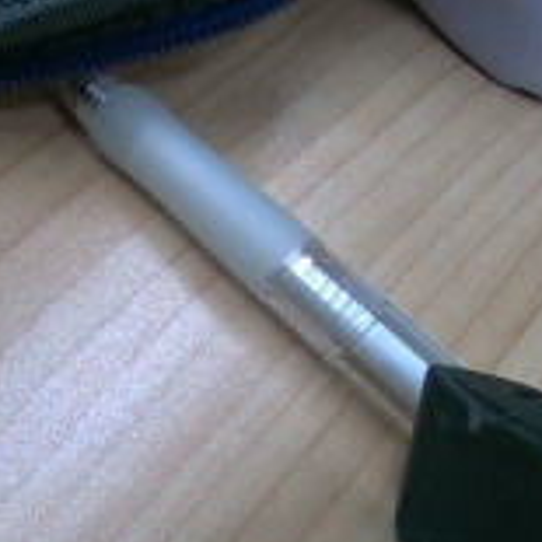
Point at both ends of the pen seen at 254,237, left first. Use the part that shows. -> 76,79 and 437,401
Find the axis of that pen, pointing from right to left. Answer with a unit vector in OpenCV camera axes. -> [-0.71, -0.66, 0.24]
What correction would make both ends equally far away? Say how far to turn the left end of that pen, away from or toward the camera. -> Turn it toward the camera by 18°.
